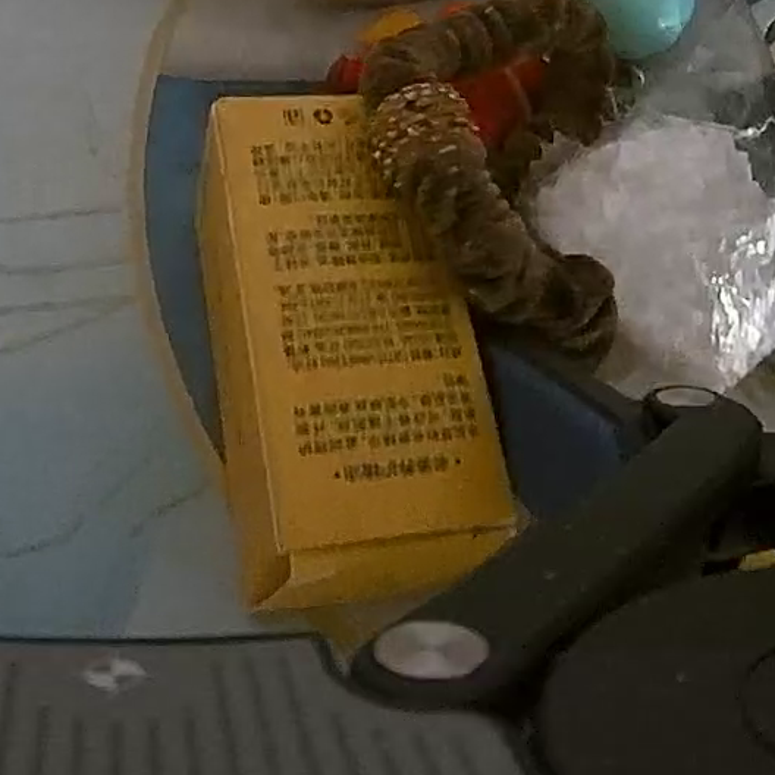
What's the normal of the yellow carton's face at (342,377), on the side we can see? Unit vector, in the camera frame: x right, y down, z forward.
(0.17, -0.38, -0.91)
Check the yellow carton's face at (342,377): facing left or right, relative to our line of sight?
right
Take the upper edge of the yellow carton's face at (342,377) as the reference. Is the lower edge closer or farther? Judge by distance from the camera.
closer
